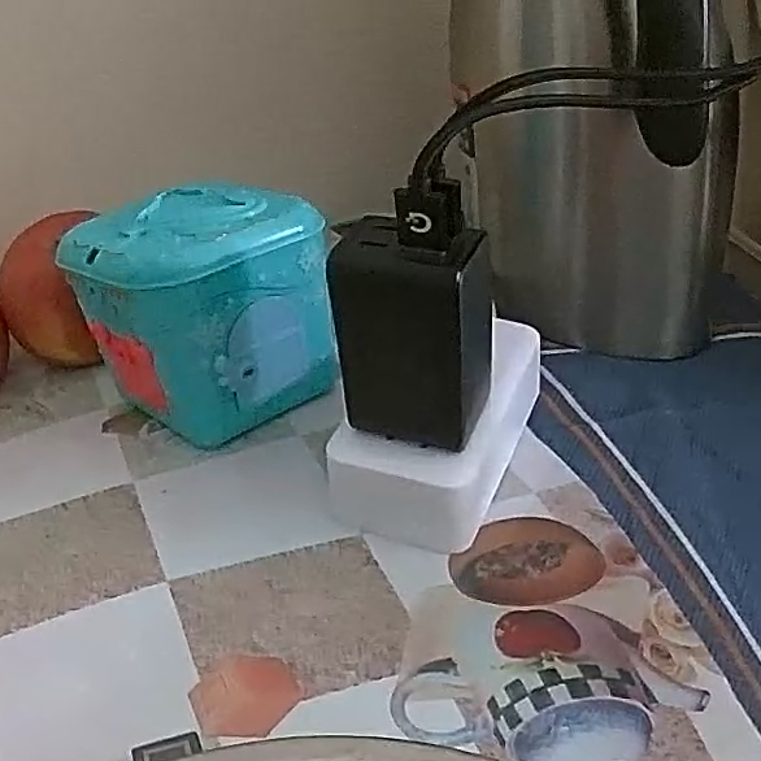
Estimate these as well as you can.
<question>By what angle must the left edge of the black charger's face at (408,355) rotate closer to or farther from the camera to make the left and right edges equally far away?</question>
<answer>turn it closer to the camera by 18 degrees</answer>
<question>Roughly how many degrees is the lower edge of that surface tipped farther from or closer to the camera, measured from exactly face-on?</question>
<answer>farther from the camera by 33 degrees</answer>
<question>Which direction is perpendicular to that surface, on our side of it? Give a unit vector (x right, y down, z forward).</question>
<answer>[-0.29, 0.55, -0.78]</answer>
